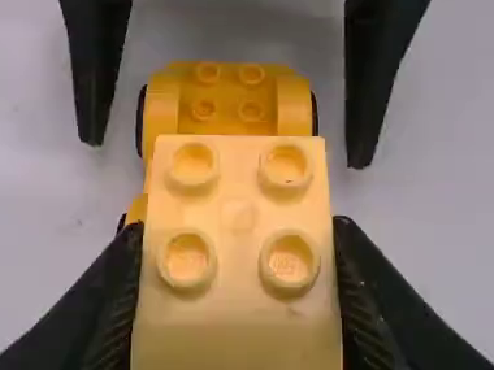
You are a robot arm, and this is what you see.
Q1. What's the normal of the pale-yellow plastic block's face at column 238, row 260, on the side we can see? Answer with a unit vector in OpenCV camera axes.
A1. [0.01, -0.31, -0.95]

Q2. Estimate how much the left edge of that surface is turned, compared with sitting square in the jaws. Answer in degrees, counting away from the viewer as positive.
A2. 0

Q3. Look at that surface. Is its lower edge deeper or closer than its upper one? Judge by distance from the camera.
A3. Closer

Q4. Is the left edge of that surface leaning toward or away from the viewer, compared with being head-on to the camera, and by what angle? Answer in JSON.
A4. {"direction": "away", "degrees": 1}

